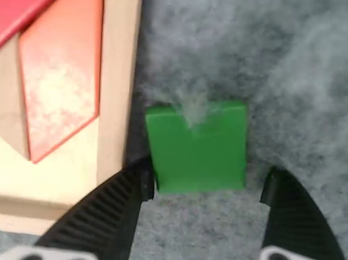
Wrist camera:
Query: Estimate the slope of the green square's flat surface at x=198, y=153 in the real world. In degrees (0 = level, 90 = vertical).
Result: 1 degree
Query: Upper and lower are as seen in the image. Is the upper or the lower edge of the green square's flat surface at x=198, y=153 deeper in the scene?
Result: the lower edge
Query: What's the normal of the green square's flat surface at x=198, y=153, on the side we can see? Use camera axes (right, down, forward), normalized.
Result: x=-0.03, y=0.46, z=-0.89
